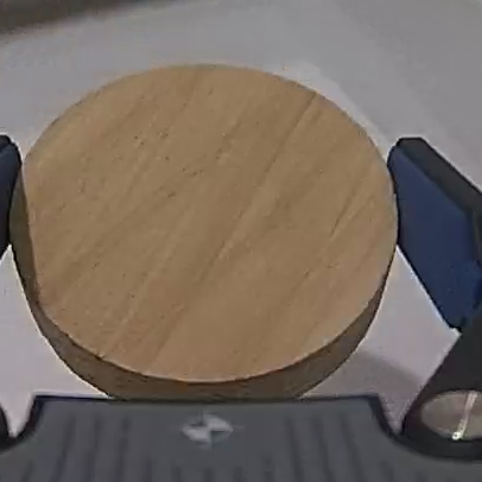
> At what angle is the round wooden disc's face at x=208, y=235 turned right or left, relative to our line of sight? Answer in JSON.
{"direction": "none", "degrees": 0}
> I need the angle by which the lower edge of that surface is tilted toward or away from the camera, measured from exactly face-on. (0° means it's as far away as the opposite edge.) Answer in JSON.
{"direction": "toward", "degrees": 31}
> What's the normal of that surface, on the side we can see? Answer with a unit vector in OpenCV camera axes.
[0.02, -0.50, -0.86]
